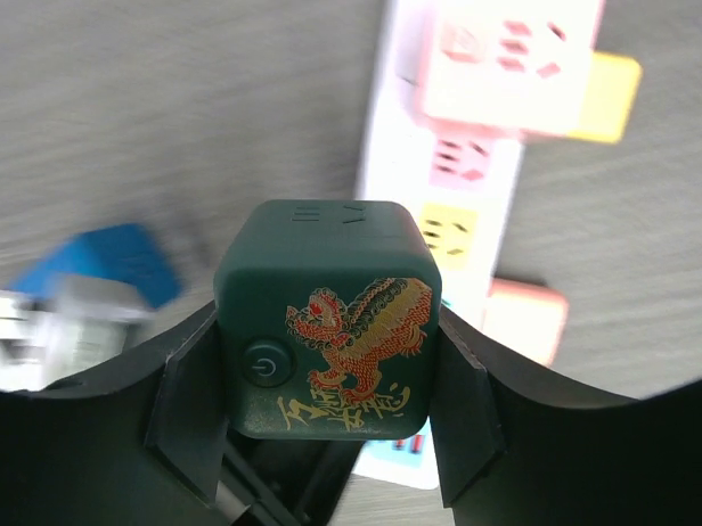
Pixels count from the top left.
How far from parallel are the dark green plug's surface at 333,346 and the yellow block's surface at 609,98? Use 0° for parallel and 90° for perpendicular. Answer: 8°
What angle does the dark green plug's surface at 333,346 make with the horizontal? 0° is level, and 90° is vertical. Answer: 13°
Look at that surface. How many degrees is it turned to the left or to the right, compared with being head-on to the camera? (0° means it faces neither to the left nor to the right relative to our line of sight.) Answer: 0°
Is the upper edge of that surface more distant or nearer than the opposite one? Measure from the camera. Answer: Nearer
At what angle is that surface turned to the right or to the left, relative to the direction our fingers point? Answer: 1° right
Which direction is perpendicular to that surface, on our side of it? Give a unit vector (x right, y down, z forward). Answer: x=0.03, y=0.37, z=-0.93
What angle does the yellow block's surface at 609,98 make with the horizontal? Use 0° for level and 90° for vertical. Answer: 6°
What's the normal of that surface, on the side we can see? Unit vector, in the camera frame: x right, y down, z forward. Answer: x=-0.09, y=0.31, z=-0.95
